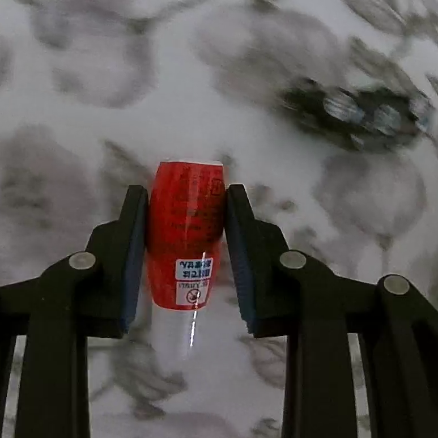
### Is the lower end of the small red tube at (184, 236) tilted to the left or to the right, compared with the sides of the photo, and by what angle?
left by 4 degrees

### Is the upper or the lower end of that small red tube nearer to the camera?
upper

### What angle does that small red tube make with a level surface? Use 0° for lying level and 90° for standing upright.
5 degrees

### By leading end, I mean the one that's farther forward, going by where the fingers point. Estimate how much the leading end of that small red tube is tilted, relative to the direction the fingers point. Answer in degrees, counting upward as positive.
62

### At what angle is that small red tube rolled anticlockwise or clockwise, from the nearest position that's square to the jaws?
clockwise by 4 degrees

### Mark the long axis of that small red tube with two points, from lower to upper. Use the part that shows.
(178, 310) and (189, 162)

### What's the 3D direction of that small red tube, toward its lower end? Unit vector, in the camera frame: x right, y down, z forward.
(-0.06, 0.99, 0.10)

